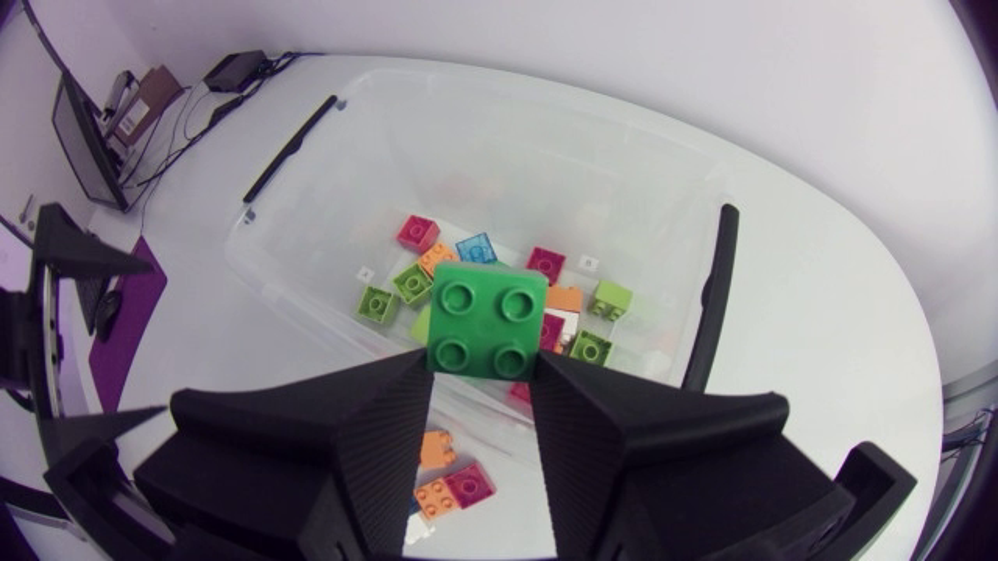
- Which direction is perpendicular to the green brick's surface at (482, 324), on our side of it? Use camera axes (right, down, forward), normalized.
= [0.00, 0.09, -1.00]
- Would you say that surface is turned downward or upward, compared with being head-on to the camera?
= down
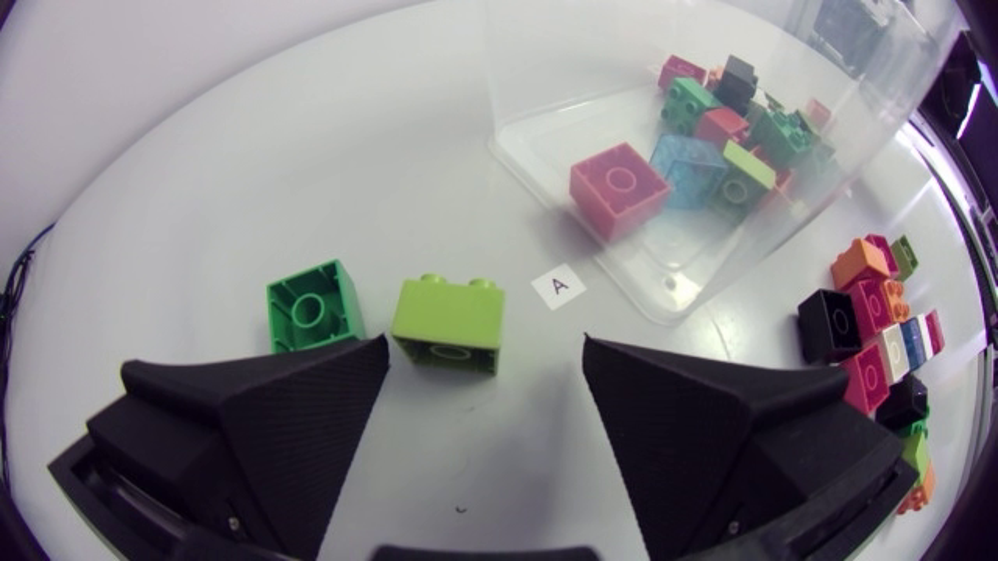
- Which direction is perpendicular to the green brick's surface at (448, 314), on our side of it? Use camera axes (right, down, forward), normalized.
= [0.03, -0.43, -0.90]
